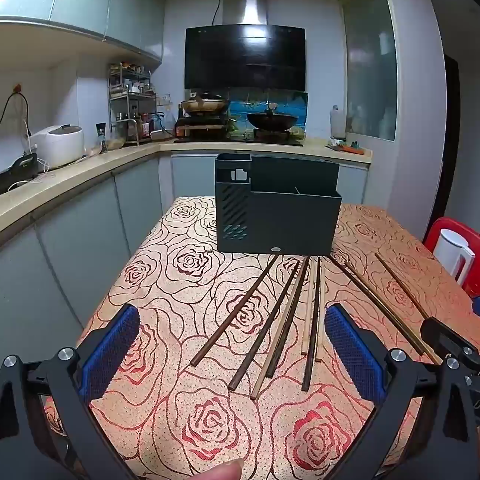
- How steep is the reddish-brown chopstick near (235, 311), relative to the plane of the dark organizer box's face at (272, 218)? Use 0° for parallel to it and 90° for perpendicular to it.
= 66°.
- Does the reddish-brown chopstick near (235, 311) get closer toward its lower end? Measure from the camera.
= Yep.
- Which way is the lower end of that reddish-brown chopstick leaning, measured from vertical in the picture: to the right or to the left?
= Left.
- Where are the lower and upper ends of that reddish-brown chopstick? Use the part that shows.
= (191, 365) and (277, 254)
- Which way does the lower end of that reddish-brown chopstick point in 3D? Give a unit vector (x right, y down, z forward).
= [-0.46, 0.41, -0.79]
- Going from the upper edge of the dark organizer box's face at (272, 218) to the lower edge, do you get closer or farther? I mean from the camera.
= Farther.
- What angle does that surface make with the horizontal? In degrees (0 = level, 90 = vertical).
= 89°.
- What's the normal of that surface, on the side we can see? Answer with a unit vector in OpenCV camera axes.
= [-0.05, 0.51, -0.86]
